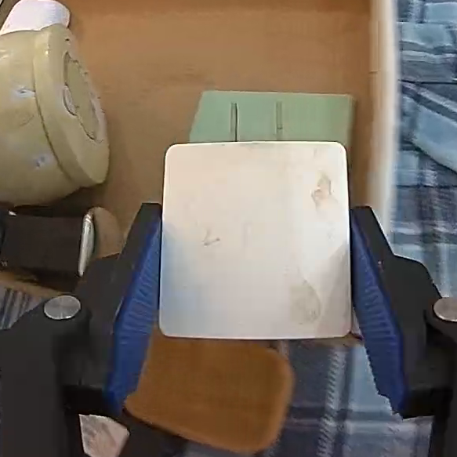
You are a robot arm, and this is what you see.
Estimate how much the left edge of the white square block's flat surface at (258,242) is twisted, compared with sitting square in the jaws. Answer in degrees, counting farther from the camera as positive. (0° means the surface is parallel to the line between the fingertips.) 5
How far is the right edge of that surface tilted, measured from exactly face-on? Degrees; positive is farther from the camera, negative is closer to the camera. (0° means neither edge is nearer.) -4
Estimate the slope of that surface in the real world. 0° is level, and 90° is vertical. 6 degrees.
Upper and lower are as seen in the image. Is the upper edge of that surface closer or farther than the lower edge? Farther.
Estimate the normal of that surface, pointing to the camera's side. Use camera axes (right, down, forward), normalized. (-0.12, -0.18, -0.98)
